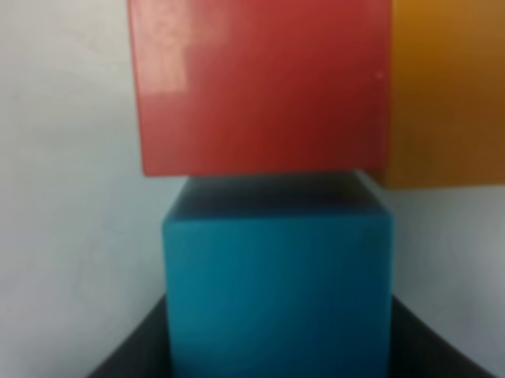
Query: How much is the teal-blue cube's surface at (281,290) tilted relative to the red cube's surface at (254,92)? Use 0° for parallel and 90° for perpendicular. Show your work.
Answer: Normal (right, down, forward): (0.00, 0.24, -0.97)
Other normal: (0.03, 0.21, -0.98)
Result: 2°.
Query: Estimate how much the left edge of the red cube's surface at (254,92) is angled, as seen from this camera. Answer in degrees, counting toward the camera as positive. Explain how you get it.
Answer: Normal (right, down, forward): (0.03, 0.21, -0.98)
Result: 2
